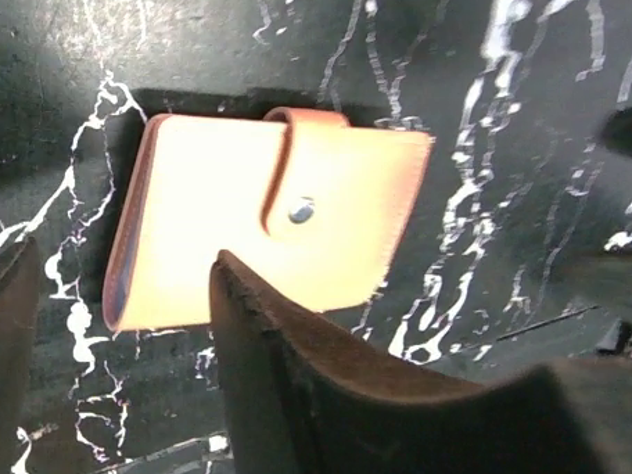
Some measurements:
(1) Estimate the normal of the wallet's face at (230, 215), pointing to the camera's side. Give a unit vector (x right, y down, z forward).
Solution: x=0.57, y=0.53, z=-0.63
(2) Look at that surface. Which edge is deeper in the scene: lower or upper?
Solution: The lower edge
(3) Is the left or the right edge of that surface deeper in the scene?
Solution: The right edge
